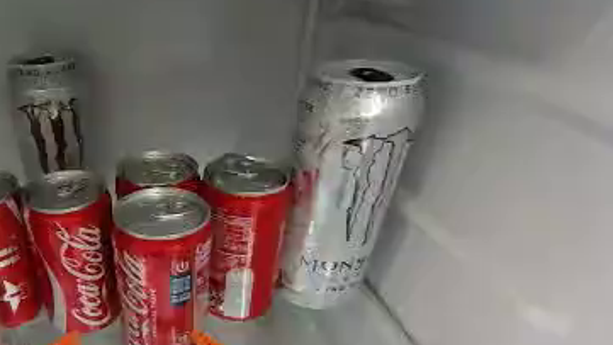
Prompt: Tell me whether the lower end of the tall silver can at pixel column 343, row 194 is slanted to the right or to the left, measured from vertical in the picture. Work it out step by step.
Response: Ends: lower column 315, row 310; upper column 374, row 60
Result: To the left.

